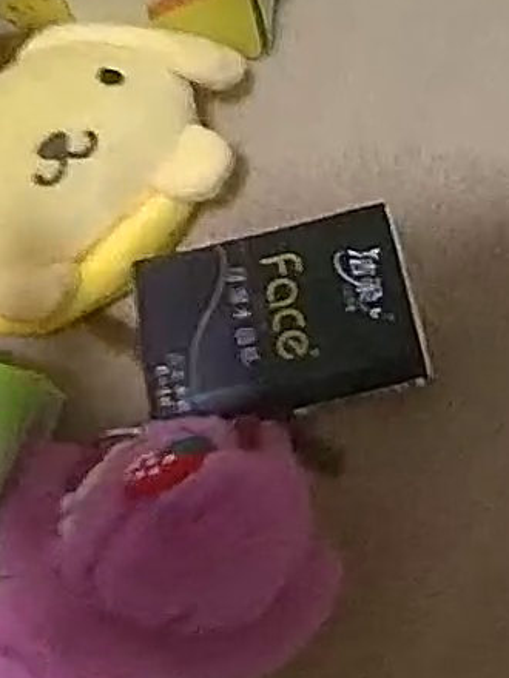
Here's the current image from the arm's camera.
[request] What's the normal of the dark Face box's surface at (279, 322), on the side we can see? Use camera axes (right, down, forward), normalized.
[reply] (-0.19, -0.22, -0.96)
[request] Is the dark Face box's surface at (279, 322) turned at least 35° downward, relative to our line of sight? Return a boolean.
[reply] false
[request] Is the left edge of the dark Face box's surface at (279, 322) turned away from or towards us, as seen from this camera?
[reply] away
